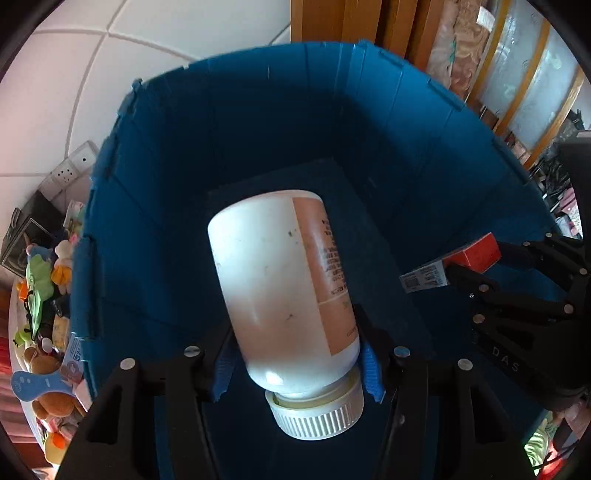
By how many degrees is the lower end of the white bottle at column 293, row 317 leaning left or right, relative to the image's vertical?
16° right
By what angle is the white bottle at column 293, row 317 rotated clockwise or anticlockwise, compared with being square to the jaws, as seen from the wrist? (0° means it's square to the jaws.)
16° anticlockwise
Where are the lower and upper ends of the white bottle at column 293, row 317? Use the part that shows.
column 329, row 437 and column 259, row 194
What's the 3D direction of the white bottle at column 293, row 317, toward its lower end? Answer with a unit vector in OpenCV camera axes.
(0.26, 0.96, -0.09)
